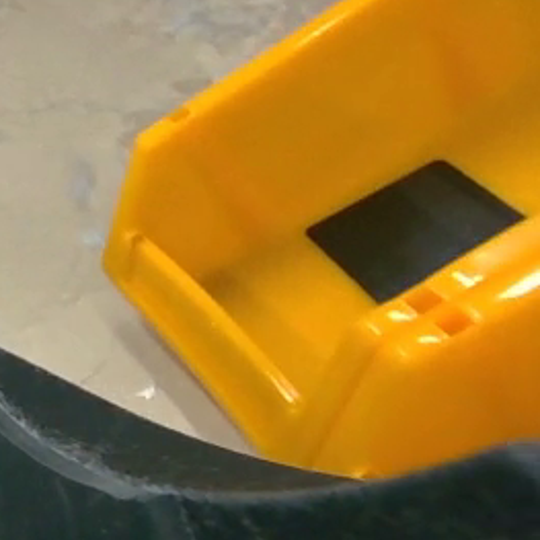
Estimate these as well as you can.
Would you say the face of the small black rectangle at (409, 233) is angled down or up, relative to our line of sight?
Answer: up
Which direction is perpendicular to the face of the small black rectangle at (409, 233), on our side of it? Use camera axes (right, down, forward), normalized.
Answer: [-0.24, -0.56, -0.79]
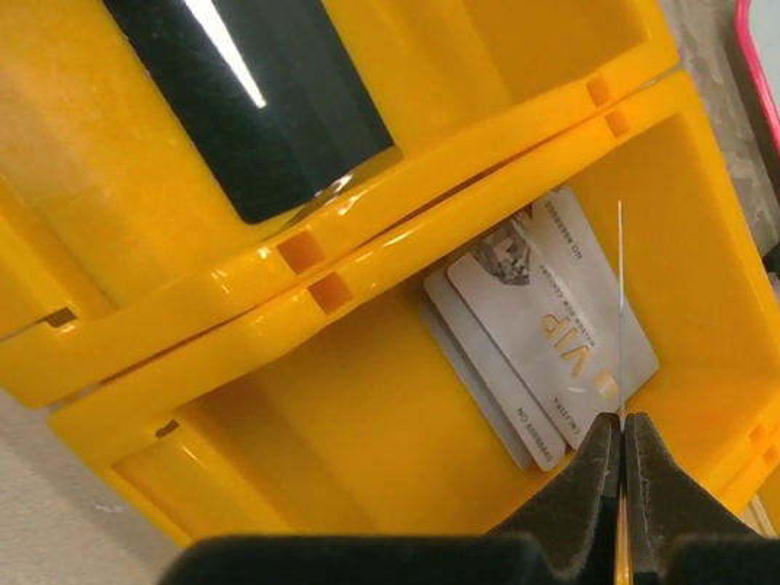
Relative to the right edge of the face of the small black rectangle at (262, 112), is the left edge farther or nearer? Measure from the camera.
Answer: nearer
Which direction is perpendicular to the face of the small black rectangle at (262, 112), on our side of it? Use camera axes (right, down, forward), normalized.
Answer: [0.30, -0.06, -0.95]
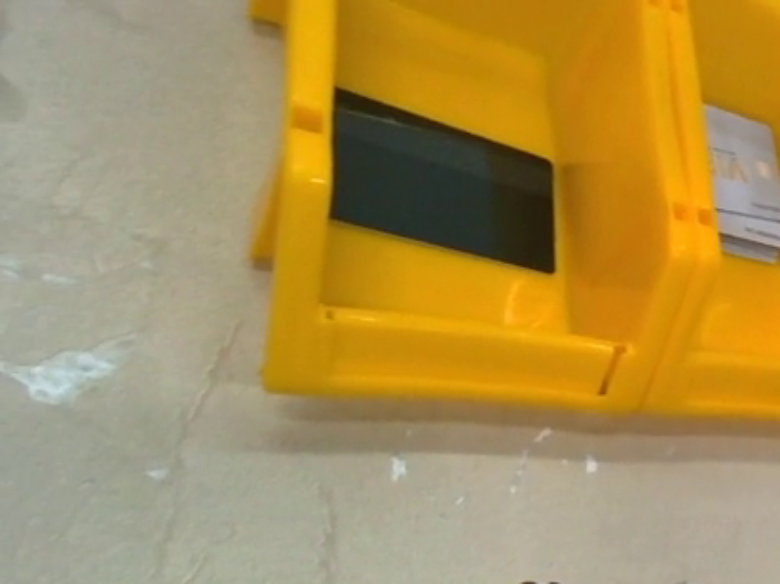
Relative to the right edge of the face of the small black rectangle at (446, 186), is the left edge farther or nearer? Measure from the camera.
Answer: nearer
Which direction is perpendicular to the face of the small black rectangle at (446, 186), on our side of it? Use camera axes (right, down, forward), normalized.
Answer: [0.25, -0.41, -0.88]
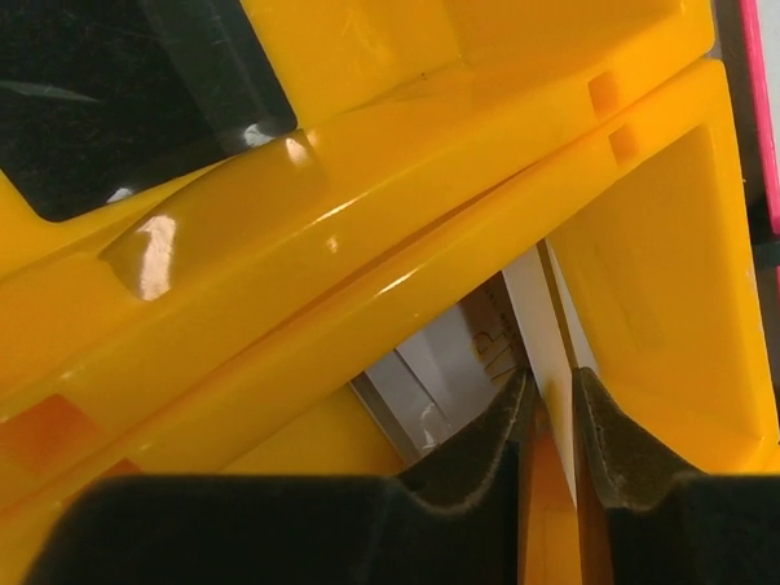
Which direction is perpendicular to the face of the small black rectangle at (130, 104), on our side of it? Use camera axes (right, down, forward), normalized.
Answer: [0.42, 0.17, -0.89]
